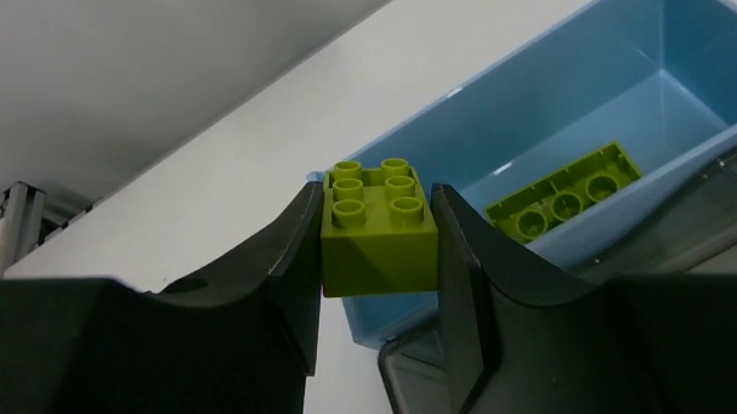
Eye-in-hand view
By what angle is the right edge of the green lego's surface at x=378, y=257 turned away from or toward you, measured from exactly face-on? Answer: 10 deg away from me.
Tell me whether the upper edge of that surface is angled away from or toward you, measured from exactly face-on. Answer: Toward me.
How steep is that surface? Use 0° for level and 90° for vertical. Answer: 59 deg.
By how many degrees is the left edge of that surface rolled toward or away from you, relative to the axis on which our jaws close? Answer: 9 deg toward me.
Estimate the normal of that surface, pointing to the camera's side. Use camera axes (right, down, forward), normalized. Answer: x=0.13, y=0.36, z=-0.92
